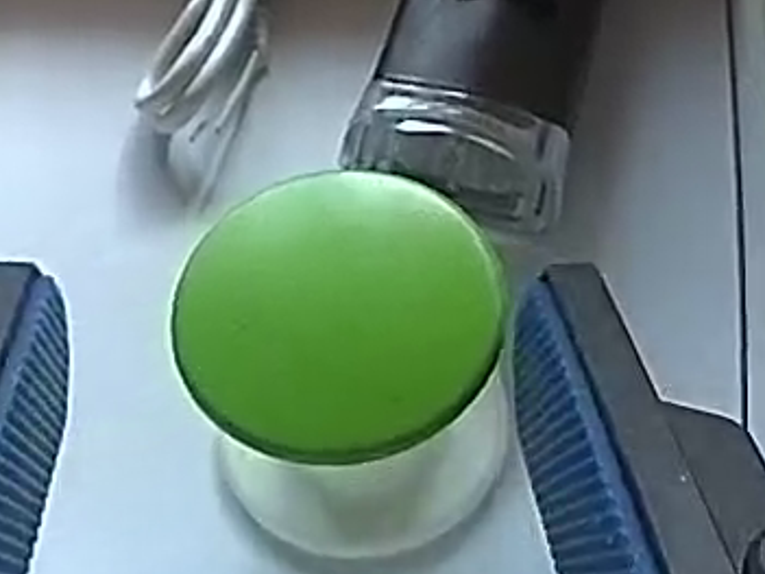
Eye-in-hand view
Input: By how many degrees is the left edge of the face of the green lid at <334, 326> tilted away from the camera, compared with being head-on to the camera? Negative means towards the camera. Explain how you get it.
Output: Normal (right, down, forward): (-0.10, -0.42, -0.90)
Result: 8
